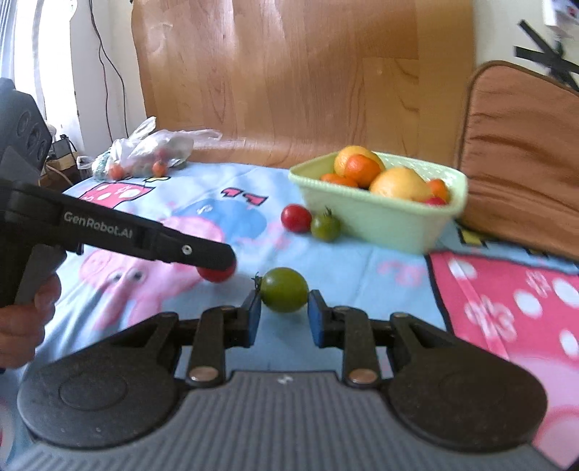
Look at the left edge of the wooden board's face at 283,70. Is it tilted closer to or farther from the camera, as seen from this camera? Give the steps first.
Normal (right, down, forward): x=-0.47, y=0.54, z=-0.70
Result: Farther.
